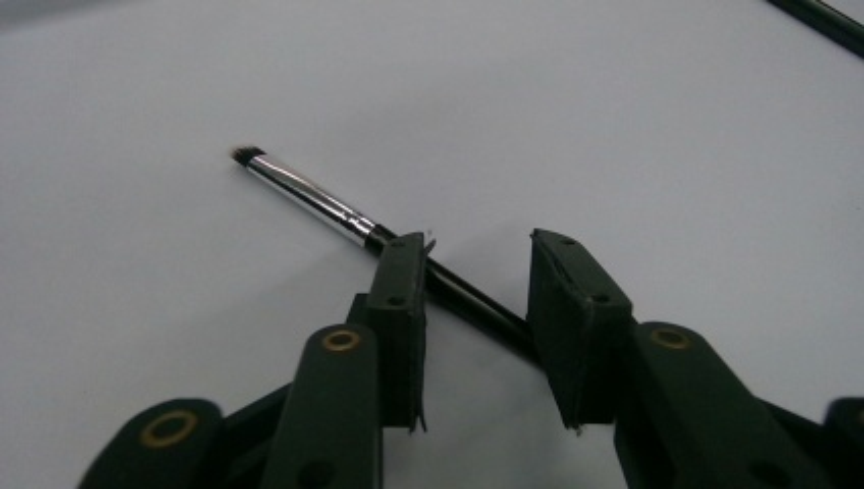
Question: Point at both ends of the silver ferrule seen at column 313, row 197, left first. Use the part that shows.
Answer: column 252, row 158 and column 369, row 234

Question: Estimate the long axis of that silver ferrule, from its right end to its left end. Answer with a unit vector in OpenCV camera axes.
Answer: [-0.83, -0.53, 0.18]

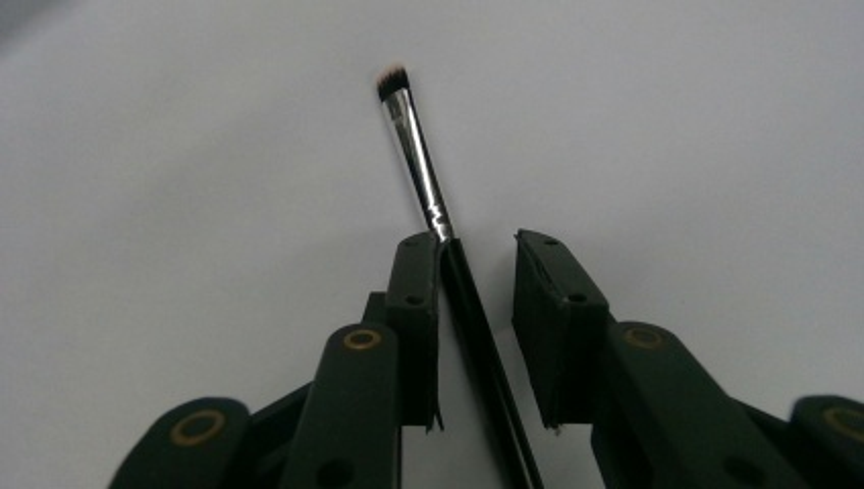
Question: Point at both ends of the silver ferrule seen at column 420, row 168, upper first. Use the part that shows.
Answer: column 393, row 92 and column 446, row 241

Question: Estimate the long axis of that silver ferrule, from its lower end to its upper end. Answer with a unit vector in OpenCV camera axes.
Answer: [-0.33, -0.93, 0.14]

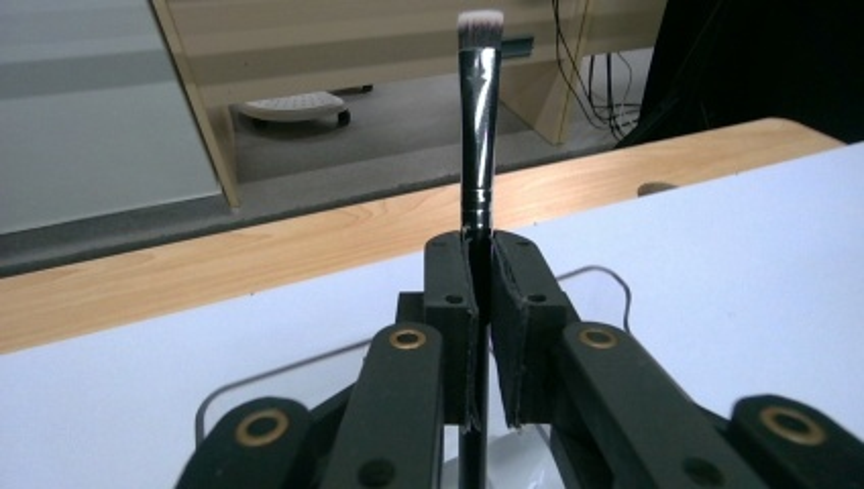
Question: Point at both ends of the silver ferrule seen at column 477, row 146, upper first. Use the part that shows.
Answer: column 479, row 48 and column 476, row 237

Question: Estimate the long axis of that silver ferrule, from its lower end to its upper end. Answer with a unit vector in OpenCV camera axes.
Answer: [0.01, -1.00, -0.04]

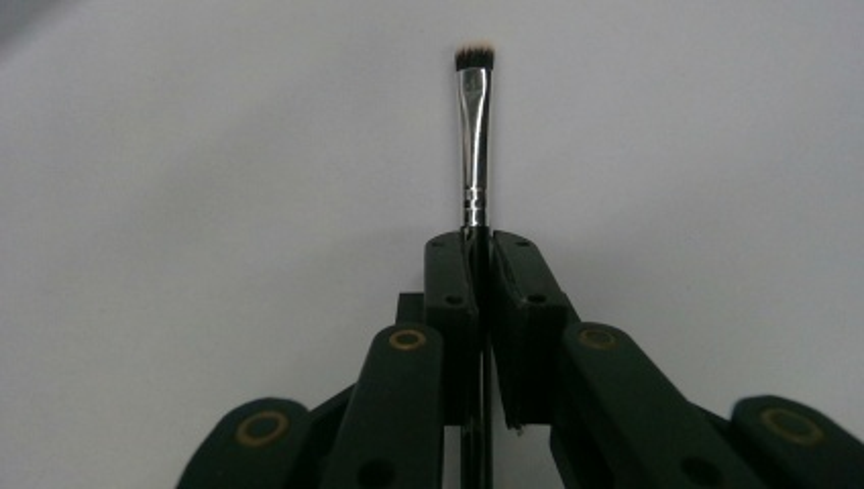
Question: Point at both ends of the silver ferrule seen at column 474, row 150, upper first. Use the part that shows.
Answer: column 474, row 68 and column 475, row 227

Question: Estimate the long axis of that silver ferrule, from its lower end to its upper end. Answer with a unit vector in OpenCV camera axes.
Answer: [0.01, -1.00, 0.09]

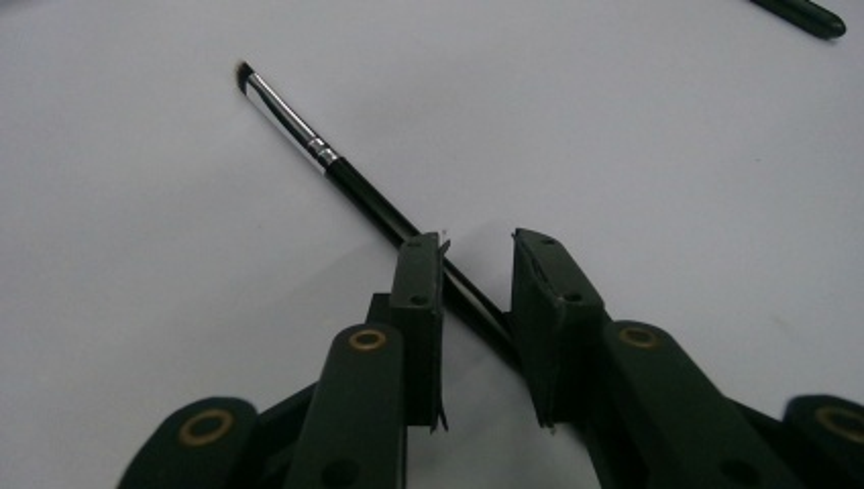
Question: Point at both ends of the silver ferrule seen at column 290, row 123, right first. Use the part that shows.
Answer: column 331, row 163 and column 245, row 80

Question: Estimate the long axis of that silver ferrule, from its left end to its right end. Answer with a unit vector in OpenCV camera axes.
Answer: [0.69, 0.66, -0.29]

